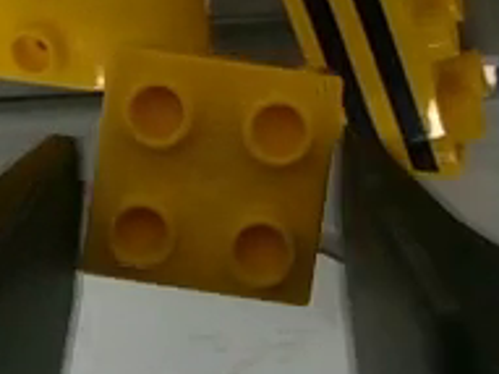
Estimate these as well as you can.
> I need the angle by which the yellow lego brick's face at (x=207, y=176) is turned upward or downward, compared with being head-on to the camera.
Downward by 9°
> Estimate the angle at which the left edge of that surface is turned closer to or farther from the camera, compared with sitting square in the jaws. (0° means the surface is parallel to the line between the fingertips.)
Farther from the camera by 1°
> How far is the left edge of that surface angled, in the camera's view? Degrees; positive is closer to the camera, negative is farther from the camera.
-4
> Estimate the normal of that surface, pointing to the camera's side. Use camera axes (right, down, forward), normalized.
[-0.03, 0.17, -0.98]
